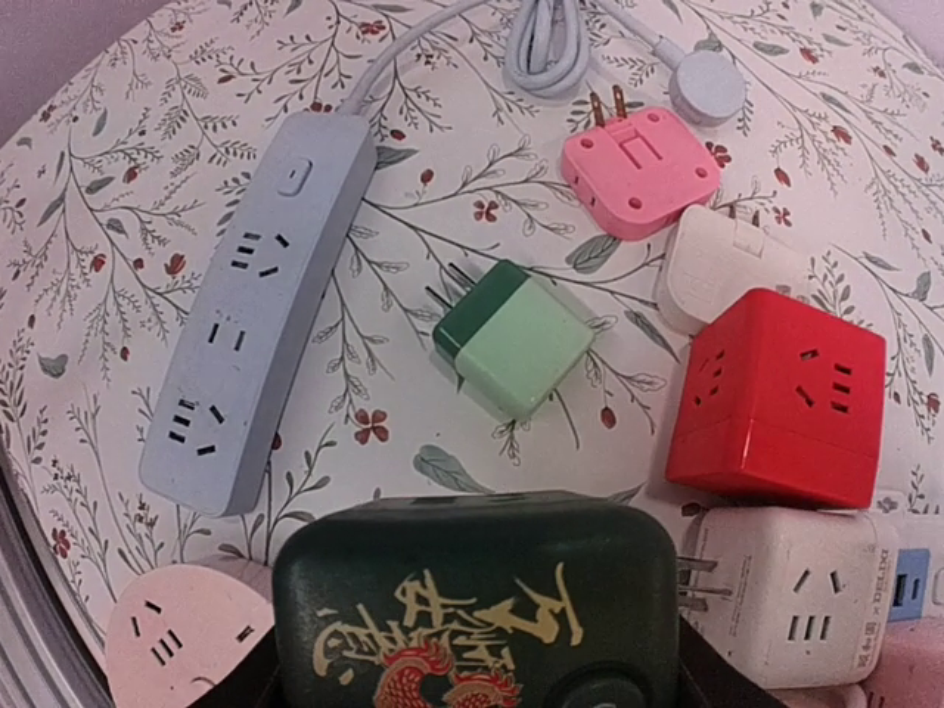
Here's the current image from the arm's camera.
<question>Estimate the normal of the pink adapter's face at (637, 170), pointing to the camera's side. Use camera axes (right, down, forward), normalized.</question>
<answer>[-0.03, -0.28, -0.96]</answer>
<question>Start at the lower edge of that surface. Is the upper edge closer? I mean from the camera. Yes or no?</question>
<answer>no</answer>
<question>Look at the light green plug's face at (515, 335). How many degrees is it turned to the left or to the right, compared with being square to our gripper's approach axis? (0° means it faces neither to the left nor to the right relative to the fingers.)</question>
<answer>right by 1°</answer>
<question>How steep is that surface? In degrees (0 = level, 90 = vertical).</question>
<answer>3°</answer>
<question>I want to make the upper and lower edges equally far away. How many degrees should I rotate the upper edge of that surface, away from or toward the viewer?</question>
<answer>turn it toward the viewer by 16°</answer>
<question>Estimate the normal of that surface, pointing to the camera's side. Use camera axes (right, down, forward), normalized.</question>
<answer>[0.00, -0.24, -0.97]</answer>
